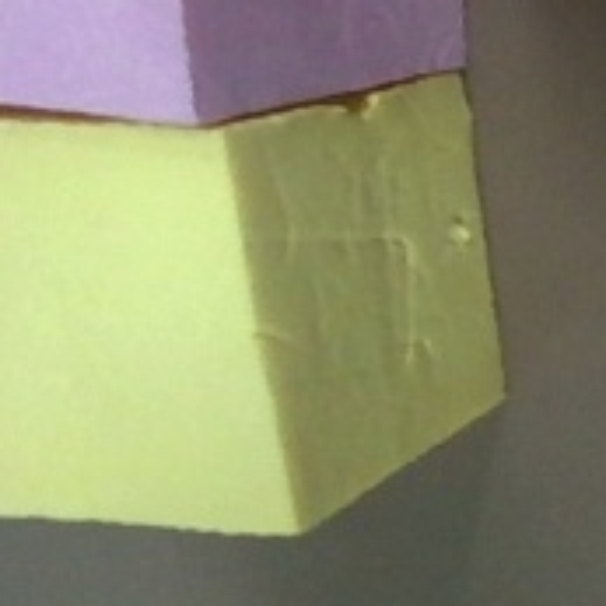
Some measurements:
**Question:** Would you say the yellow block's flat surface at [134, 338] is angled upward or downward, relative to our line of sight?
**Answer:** down

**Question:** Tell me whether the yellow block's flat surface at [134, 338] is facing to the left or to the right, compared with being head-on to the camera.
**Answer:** left

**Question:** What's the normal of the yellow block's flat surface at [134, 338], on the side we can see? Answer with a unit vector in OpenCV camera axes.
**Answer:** x=-0.55, y=0.31, z=-0.77

